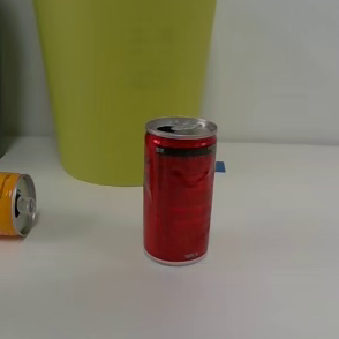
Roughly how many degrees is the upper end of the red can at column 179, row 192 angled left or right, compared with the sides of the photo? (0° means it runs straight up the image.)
right by 3 degrees
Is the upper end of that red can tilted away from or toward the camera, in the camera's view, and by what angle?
toward by 25 degrees
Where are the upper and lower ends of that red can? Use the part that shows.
column 183, row 117 and column 175, row 264
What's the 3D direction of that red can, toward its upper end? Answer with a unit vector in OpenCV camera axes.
[0.04, -0.93, -0.37]
